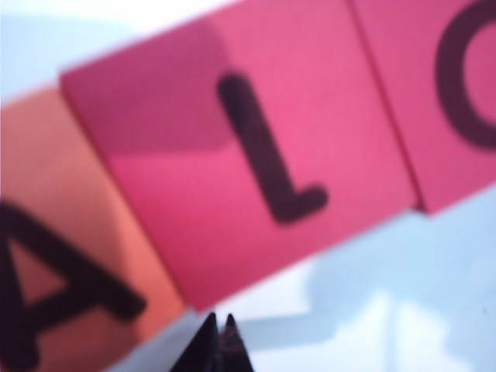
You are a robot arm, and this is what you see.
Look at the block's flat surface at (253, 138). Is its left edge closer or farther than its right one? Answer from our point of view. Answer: Closer.
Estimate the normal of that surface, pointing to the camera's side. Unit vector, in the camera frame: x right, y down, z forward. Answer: (0.16, 0.16, -0.97)
